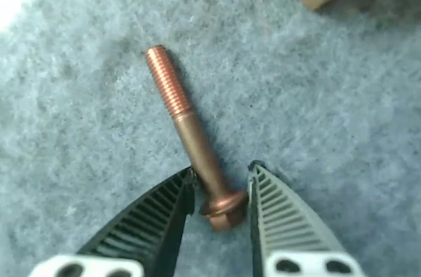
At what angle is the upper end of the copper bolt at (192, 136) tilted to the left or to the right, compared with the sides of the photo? 24 degrees left
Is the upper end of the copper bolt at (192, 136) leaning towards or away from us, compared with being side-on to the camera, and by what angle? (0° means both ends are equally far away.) 3 degrees towards
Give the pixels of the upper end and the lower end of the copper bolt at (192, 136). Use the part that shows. (152, 47) and (233, 226)
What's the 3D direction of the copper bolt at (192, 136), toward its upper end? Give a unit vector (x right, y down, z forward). x=-0.41, y=-0.91, z=-0.08
